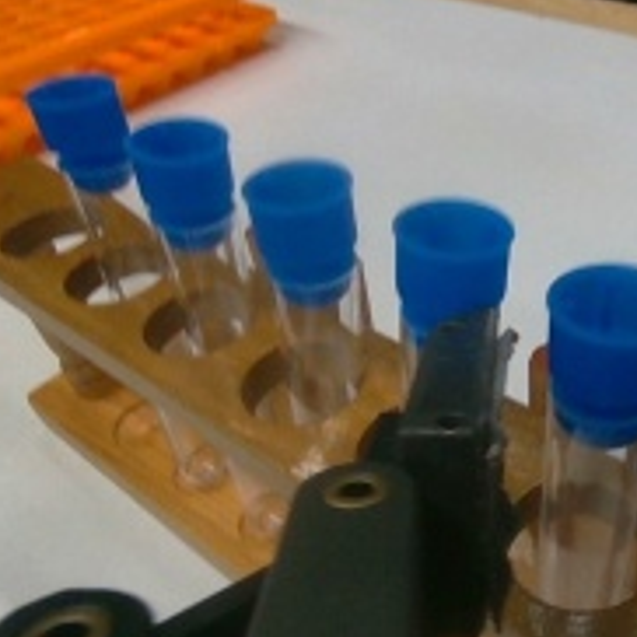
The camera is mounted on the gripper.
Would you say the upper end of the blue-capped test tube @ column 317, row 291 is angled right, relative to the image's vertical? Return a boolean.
false
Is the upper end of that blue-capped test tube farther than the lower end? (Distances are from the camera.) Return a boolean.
false
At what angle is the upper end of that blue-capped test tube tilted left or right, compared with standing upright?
5 deg right
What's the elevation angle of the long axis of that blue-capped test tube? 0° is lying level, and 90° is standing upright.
85 deg
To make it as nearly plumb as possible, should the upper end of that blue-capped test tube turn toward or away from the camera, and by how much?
turn it 1 deg away from the camera
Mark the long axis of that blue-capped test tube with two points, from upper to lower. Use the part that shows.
column 296, row 160 and column 339, row 419
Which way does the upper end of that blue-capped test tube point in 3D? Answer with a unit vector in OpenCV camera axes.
[-0.12, -0.75, -0.65]
